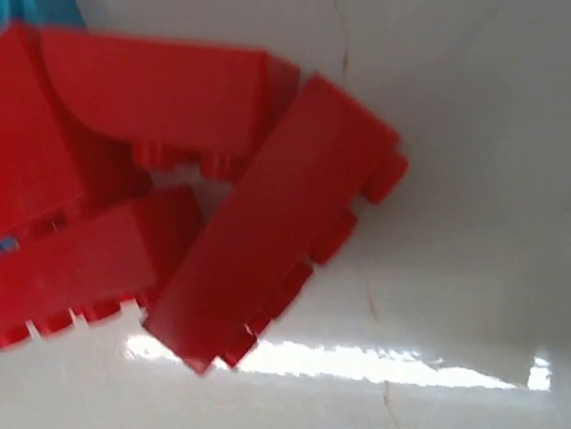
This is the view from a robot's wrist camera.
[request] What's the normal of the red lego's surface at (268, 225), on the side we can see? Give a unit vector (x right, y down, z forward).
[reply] (-0.20, 0.15, -0.97)
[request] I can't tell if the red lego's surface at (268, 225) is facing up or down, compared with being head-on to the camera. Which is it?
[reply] Down.
